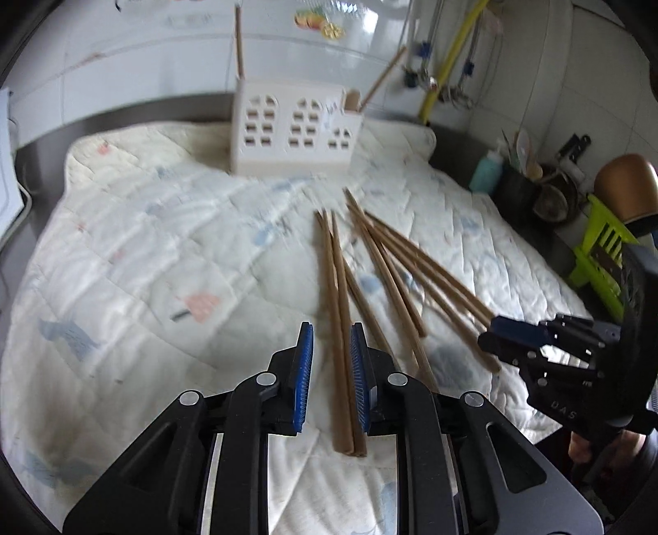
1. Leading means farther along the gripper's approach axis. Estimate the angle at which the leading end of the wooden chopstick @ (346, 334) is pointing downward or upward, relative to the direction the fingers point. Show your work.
Ends: upper (333, 211); lower (357, 456)
Axis, lower to upper (right, down, forward): (-0.04, -0.69, 0.72)
Fingers: (0.00, -0.27, 0.96)
Result: upward by 28 degrees
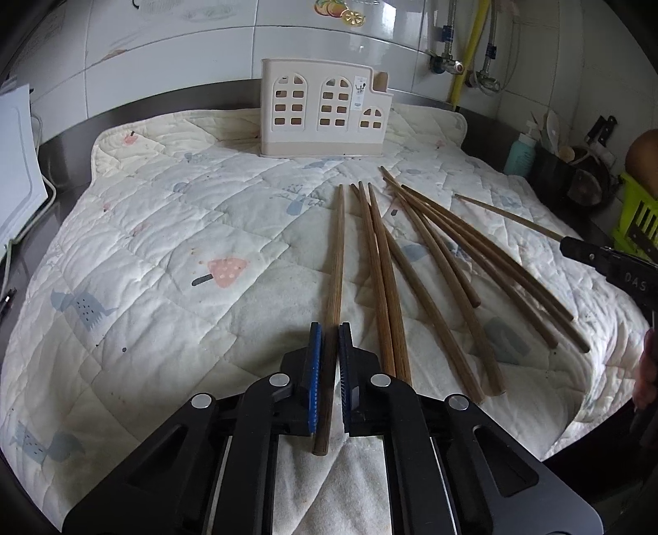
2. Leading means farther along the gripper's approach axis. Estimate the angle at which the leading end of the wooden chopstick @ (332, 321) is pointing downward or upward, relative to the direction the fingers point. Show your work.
Ends: upper (343, 184); lower (320, 455)
Axis, lower to upper (right, down, forward): (0.08, -0.67, 0.74)
Fingers: (0.00, -0.27, 0.96)
Result: upward by 27 degrees
